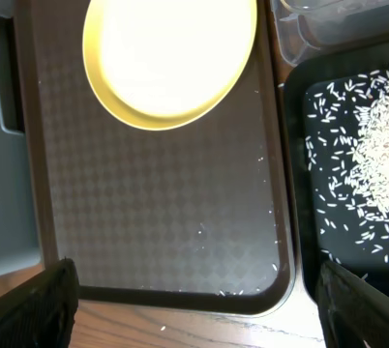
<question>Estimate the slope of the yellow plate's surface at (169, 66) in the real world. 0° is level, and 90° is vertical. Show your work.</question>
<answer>Normal (right, down, forward): (-0.41, 0.06, -0.91)
Up: (-0.41, 0.07, -0.91)
Result: 1°</answer>
